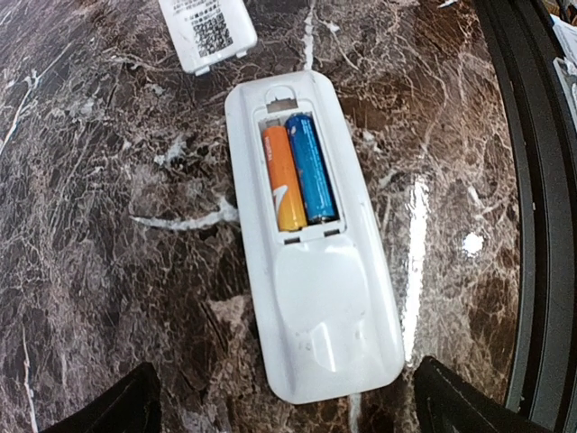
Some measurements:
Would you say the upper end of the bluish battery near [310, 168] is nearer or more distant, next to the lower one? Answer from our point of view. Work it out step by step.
Ends: upper [296, 114]; lower [323, 222]
Axis, lower to upper (right, down, forward): (-0.20, -0.94, 0.26)
Result: more distant
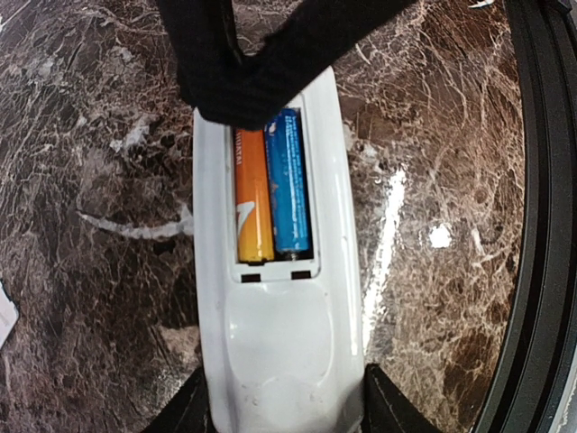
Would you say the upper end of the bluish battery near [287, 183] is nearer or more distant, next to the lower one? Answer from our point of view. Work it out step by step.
Ends: upper [281, 108]; lower [293, 258]
Axis, lower to upper (right, down, forward): (-0.08, -0.99, 0.14)
Result: more distant
